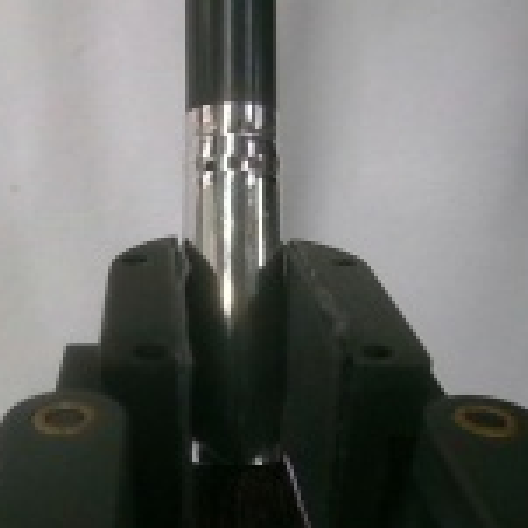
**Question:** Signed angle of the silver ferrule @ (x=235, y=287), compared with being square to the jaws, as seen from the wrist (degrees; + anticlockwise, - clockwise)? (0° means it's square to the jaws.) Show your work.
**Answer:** Ends: upper (x=231, y=103); lower (x=239, y=463)
Axis, lower to upper (right, down, forward): [-0.03, -1.00, 0.07]
Fingers: [-0.09, -0.16, 0.98]
Result: 2

